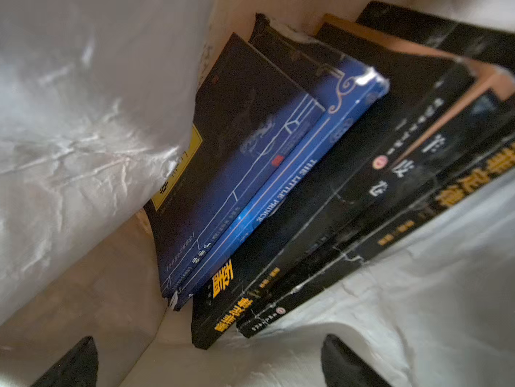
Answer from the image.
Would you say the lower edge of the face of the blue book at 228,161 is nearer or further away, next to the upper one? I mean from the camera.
nearer
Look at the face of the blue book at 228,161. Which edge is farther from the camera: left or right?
the left edge
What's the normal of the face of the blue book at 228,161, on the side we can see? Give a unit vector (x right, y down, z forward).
[-0.67, -0.29, -0.68]
